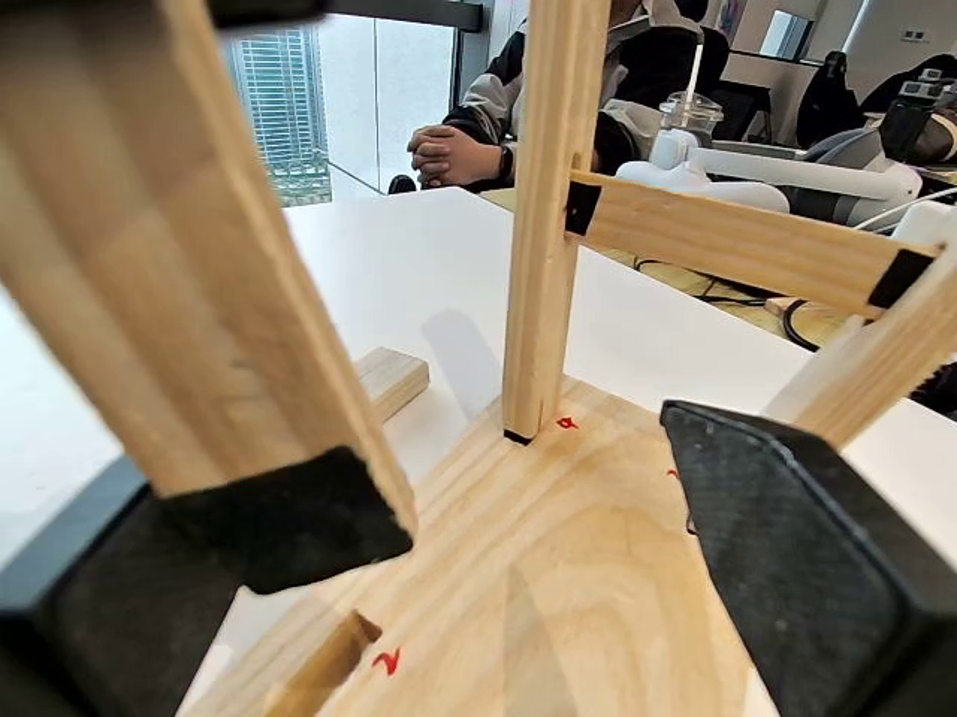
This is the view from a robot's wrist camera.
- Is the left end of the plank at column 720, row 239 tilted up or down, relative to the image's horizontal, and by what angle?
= up by 15 degrees
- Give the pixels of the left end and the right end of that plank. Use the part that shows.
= column 565, row 200 and column 915, row 291
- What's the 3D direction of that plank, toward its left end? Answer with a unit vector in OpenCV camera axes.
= x=-0.85, y=-0.36, z=0.38
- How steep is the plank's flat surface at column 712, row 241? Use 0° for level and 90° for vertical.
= 82 degrees
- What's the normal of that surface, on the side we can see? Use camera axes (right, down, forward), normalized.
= x=-0.48, y=0.32, z=-0.81
